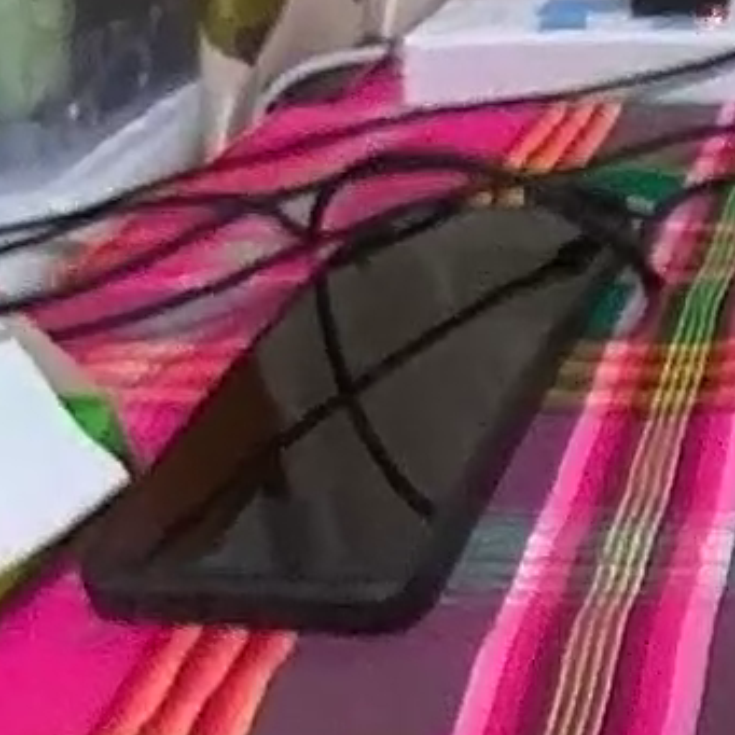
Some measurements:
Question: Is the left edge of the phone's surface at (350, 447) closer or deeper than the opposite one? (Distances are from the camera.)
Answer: Deeper.

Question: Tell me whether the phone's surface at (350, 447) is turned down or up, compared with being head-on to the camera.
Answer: Up.

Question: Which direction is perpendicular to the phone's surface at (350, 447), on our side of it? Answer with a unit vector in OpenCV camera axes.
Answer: x=-0.13, y=-0.87, z=-0.47

